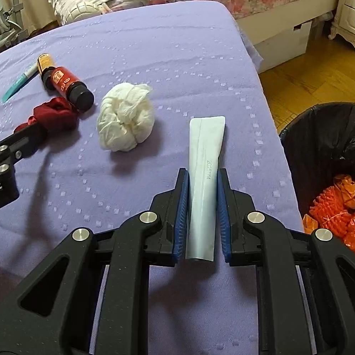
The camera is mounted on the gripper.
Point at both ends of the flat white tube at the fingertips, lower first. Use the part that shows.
(200, 261) and (204, 115)

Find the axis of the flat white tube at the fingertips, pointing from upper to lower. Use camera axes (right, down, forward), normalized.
[-0.08, 0.92, -0.39]

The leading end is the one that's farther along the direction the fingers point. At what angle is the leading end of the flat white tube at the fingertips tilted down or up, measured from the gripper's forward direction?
up by 37 degrees

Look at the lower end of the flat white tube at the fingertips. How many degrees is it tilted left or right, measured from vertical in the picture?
left by 1 degree

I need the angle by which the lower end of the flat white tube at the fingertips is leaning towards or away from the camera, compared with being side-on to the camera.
towards by 23 degrees

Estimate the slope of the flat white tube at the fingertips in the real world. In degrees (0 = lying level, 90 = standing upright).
2 degrees

